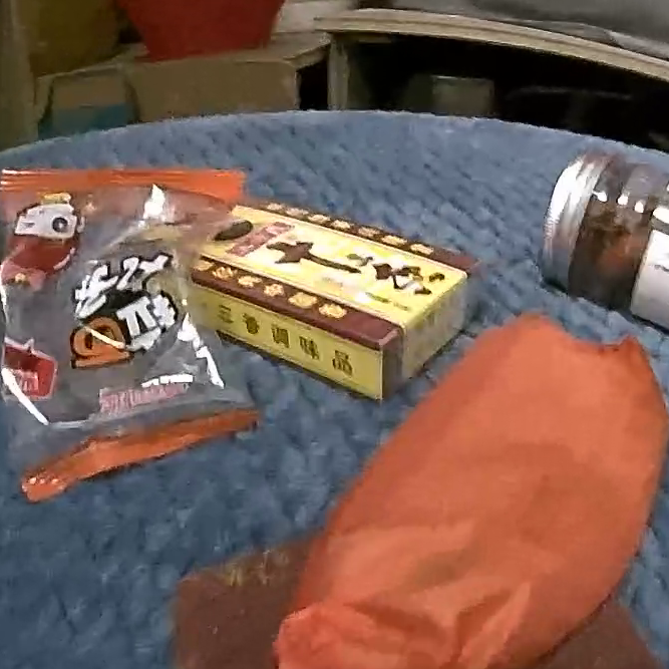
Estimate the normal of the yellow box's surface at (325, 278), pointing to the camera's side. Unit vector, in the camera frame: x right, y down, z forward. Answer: [-0.03, -0.81, -0.58]
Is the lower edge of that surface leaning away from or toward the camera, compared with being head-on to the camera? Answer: toward the camera
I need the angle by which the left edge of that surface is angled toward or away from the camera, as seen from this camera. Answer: away from the camera by 4°
